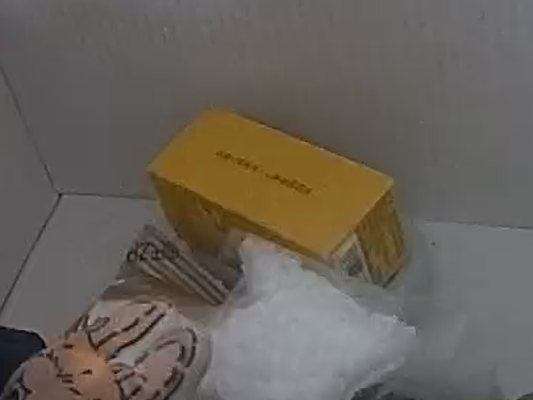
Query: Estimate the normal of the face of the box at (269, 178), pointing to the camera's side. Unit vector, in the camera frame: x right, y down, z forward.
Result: x=-0.27, y=-0.64, z=-0.72
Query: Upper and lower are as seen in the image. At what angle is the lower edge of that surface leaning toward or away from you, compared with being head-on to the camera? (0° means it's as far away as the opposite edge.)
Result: 43 degrees toward me
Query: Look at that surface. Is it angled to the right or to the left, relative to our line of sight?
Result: To the left
